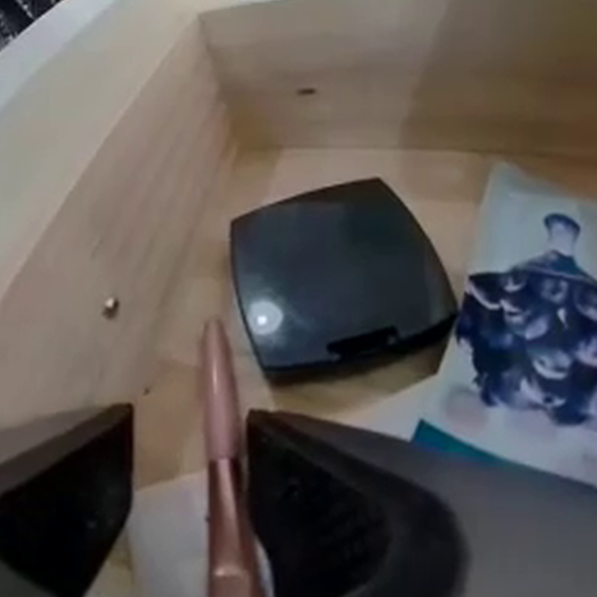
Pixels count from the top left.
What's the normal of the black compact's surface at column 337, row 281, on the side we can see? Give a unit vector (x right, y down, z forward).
(-0.11, -0.45, -0.89)

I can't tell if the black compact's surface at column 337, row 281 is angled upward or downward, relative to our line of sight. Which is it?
upward

